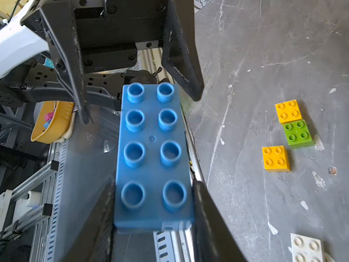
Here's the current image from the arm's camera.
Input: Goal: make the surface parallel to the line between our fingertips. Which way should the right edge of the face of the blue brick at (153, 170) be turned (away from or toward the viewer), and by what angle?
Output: 0°.
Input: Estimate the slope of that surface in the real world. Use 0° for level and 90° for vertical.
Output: 39°.
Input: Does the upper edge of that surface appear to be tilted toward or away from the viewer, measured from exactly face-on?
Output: Away.
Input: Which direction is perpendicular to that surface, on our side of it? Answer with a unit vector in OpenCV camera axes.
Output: (0.09, -0.44, -0.89)
